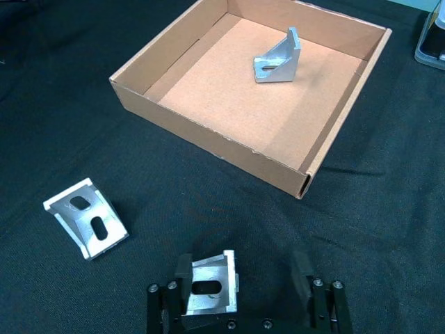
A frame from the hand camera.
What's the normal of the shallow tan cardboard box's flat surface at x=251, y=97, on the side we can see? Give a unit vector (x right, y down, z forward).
[-0.03, -0.50, -0.87]
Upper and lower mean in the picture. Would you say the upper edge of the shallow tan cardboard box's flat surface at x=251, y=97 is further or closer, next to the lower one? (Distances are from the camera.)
Further
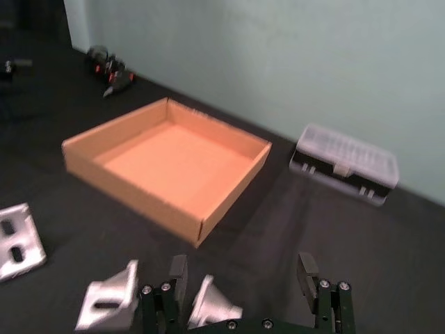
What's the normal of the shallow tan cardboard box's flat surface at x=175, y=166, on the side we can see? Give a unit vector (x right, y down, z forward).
[0.20, -0.79, -0.58]
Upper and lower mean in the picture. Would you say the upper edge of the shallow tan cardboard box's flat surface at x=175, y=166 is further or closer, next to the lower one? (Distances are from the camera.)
Further
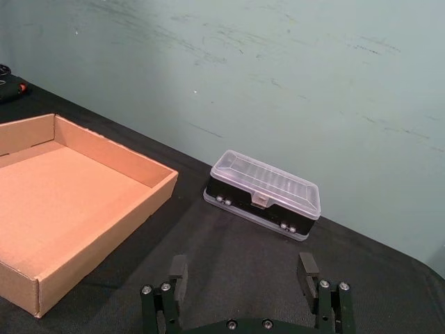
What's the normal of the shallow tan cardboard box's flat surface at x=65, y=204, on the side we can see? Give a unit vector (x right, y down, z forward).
[0.31, -0.84, -0.44]
